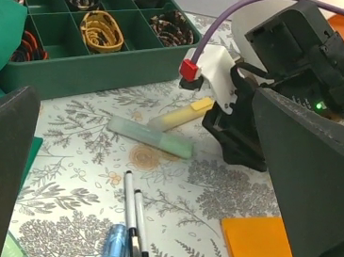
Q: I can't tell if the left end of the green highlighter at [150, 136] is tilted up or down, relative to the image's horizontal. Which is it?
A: Up.
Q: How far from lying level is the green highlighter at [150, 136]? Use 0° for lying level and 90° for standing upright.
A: 3 degrees.
